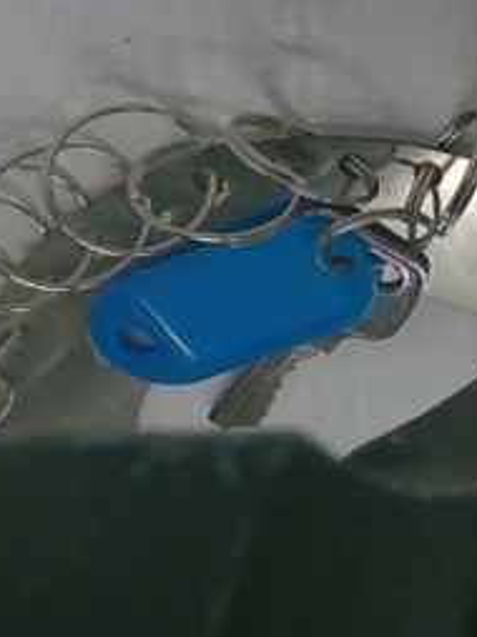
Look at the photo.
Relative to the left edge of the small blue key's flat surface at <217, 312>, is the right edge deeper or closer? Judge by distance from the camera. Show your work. Normal (right, down, forward): [-0.37, 0.45, -0.81]
Result: Closer
